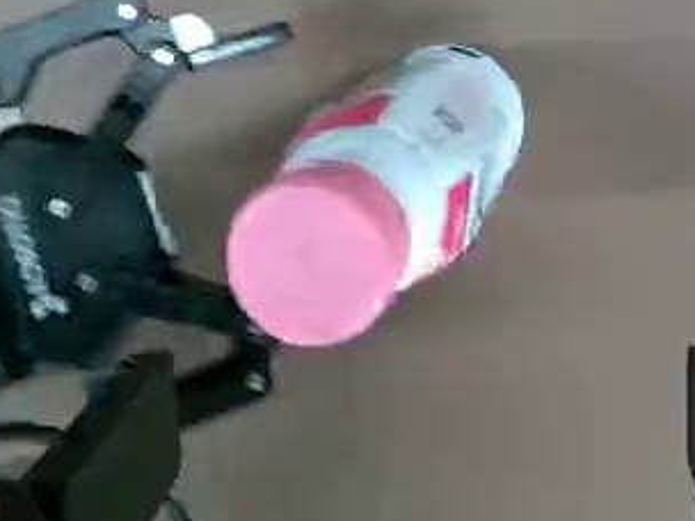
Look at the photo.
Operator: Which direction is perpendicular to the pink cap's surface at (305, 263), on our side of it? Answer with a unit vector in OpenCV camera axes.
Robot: x=-0.26, y=0.24, z=-0.94
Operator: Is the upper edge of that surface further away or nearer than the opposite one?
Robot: nearer
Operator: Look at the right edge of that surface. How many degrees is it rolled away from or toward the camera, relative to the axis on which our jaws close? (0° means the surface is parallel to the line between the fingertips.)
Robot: 6 degrees toward the camera
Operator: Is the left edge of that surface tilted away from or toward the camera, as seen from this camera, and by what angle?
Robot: 18 degrees away from the camera
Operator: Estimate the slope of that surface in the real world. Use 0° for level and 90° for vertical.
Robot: 5 degrees
